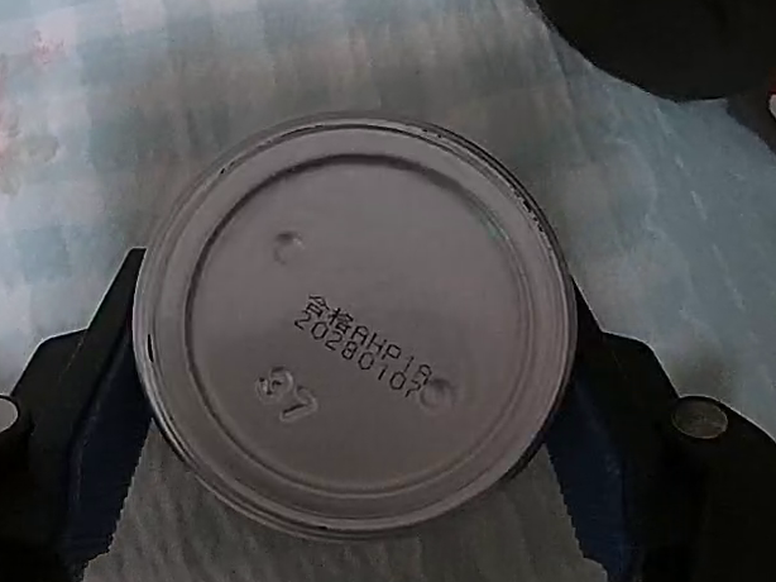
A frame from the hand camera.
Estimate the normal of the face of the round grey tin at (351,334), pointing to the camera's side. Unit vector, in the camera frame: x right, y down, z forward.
[0.06, -0.07, -1.00]

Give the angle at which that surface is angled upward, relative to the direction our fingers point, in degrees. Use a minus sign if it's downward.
34

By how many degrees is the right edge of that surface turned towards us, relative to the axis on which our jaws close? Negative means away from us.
0

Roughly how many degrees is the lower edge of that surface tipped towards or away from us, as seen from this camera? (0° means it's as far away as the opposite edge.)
Towards by 1 deg.

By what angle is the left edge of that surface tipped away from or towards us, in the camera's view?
Towards by 1 deg.

